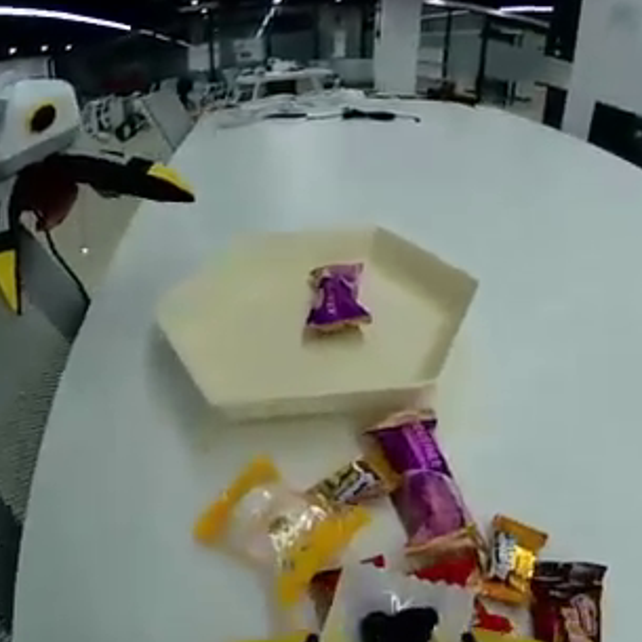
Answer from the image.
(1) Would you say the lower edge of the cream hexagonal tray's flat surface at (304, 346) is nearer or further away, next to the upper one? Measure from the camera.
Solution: nearer
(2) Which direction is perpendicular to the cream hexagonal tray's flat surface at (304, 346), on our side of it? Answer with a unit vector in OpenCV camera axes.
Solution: (-0.07, -0.81, -0.58)
